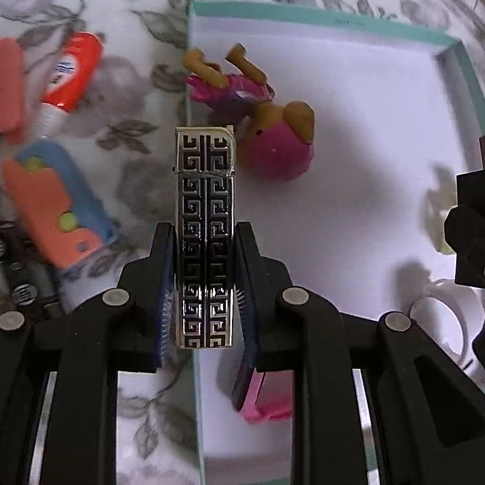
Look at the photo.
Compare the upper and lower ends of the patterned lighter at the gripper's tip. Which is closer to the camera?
upper

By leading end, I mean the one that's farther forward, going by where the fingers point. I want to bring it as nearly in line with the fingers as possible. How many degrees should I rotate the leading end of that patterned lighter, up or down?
turn it down by 72 degrees

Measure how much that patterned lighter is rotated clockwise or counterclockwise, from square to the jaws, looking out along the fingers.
counterclockwise by 1 degree

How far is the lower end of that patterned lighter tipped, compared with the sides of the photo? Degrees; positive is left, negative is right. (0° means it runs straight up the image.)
0

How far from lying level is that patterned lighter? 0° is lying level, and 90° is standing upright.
18 degrees

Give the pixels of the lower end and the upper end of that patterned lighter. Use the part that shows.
[206, 348] and [205, 127]

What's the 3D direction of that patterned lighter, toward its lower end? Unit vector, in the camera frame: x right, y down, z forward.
[-0.01, 0.97, 0.24]

